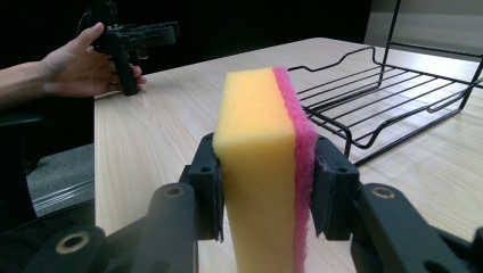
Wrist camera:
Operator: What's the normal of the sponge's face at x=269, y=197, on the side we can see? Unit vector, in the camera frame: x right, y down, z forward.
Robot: (-0.05, 0.43, -0.90)
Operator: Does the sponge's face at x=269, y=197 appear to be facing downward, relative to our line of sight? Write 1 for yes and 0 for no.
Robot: 1
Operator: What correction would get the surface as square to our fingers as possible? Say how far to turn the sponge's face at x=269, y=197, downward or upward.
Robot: Turn it up by 8 degrees.
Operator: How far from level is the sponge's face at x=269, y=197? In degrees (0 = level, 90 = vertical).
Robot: 83 degrees.
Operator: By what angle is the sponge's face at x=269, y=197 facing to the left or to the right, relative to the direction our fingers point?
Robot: Left by 3 degrees.
